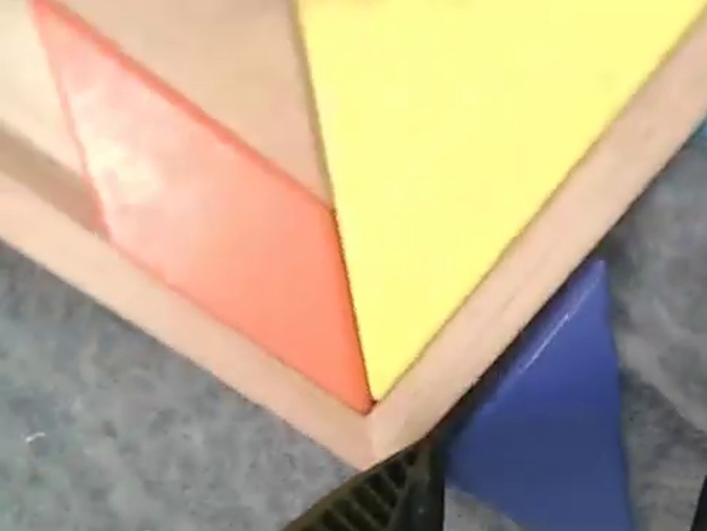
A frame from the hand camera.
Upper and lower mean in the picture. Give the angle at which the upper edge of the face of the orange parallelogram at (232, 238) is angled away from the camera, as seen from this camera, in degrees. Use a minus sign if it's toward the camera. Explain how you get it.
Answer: Normal (right, down, forward): [-0.15, 0.23, -0.96]
Result: -12
